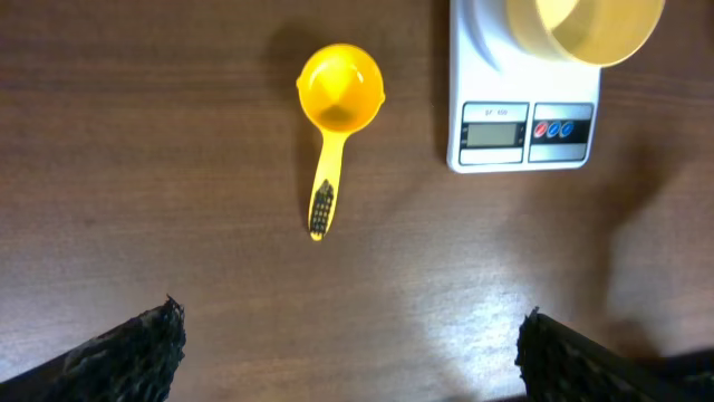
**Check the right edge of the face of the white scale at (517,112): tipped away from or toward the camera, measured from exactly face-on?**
away from the camera

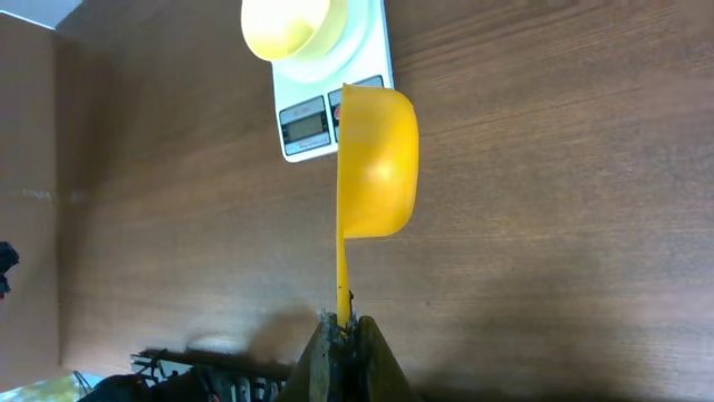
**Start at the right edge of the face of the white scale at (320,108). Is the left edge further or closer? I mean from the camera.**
further

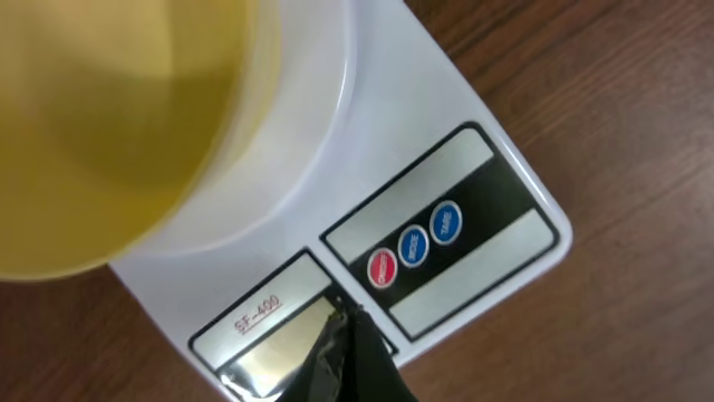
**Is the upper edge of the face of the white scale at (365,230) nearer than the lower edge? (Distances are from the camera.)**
yes

